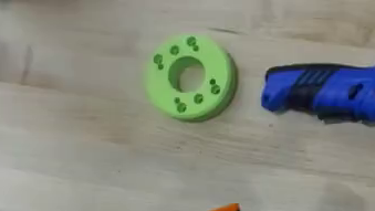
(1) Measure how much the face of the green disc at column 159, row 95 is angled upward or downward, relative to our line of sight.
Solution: 19° upward
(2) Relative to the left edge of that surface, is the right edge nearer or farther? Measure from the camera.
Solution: nearer
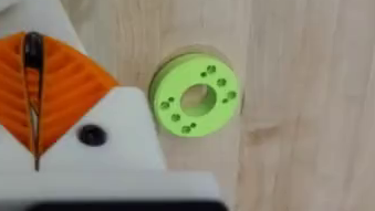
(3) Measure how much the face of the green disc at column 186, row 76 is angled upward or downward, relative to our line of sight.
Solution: 25° downward
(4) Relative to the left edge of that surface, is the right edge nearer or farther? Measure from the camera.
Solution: farther
